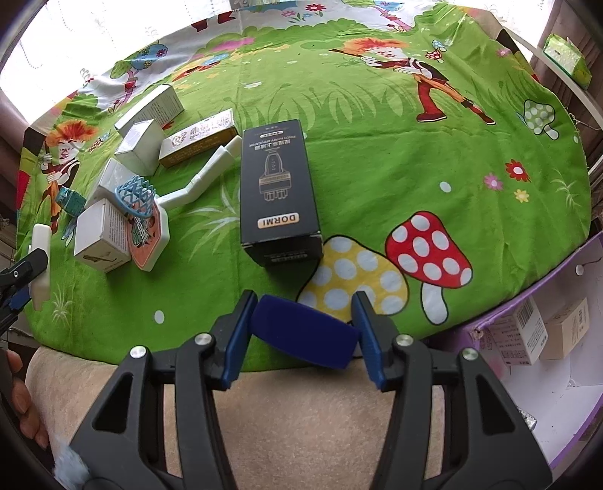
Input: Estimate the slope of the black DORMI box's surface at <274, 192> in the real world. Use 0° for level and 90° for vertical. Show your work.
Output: Normal (right, down, forward): (-0.12, -0.35, -0.93)
Up: (-0.12, -0.37, -0.92)
Result: 1°
